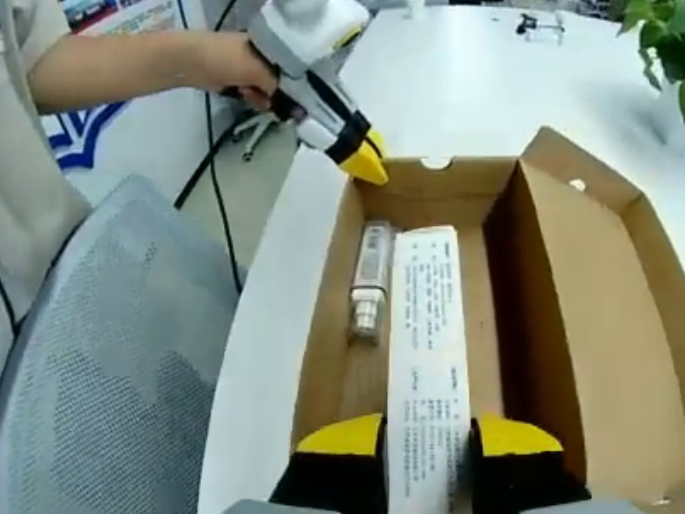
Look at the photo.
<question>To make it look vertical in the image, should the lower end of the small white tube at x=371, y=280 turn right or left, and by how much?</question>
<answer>turn it right by 10°</answer>
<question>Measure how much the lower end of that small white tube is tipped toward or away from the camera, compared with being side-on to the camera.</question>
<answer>toward by 33°</answer>
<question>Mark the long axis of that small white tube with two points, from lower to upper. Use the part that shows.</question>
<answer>x=362, y=339 and x=382, y=221</answer>
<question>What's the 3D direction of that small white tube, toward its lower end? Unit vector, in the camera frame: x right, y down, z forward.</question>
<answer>(-0.20, 0.80, -0.57)</answer>
